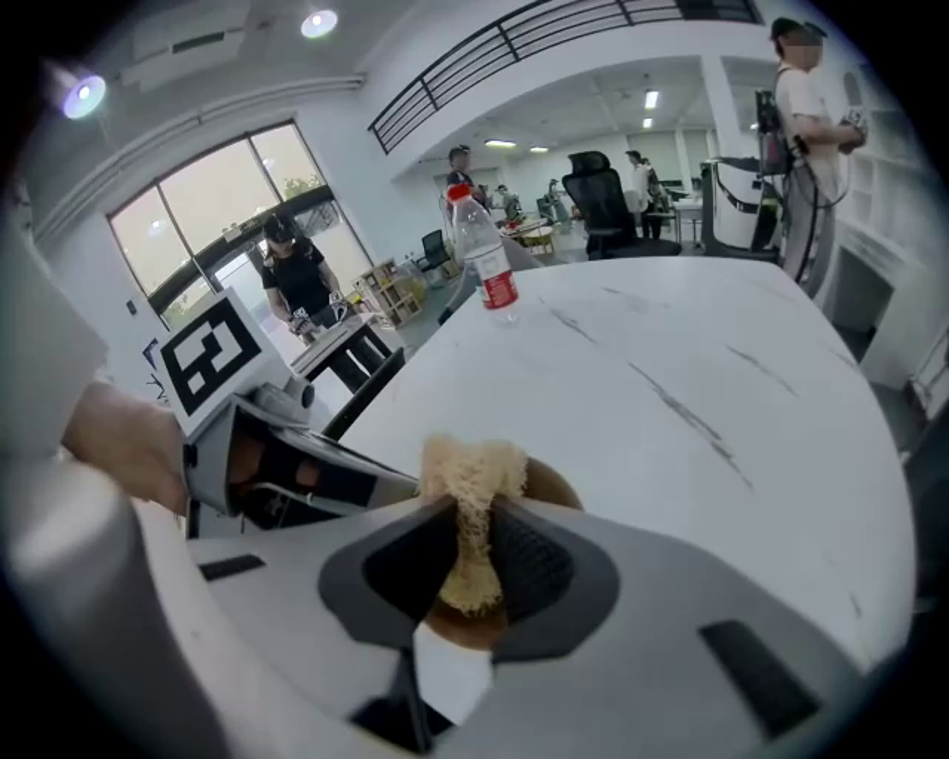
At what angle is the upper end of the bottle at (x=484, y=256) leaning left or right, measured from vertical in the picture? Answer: Left by 21 degrees
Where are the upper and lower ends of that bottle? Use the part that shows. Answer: (x=455, y=185) and (x=508, y=323)
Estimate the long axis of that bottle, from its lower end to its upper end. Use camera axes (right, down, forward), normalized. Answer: [-0.38, -0.78, -0.50]
